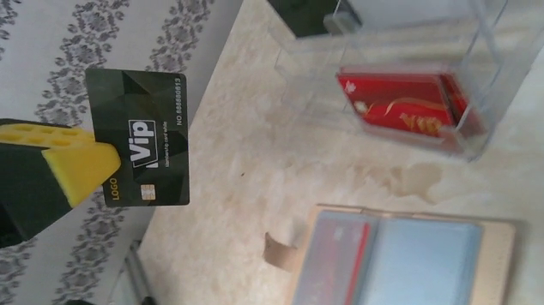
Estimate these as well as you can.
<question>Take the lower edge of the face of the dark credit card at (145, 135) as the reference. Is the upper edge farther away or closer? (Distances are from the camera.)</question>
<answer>closer</answer>
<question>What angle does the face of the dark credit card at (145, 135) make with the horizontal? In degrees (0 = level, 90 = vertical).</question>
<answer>80 degrees</answer>
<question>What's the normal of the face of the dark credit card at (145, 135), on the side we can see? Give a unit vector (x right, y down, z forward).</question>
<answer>[0.23, 0.32, -0.92]</answer>
